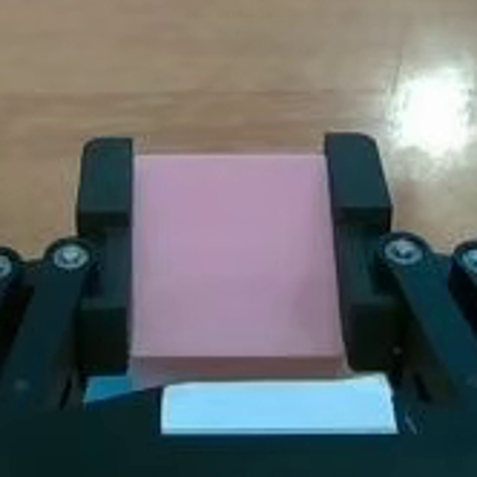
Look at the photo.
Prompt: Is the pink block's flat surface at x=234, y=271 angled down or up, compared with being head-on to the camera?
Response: up

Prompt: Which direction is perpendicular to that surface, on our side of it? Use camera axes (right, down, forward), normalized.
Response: [-0.01, -0.47, -0.88]

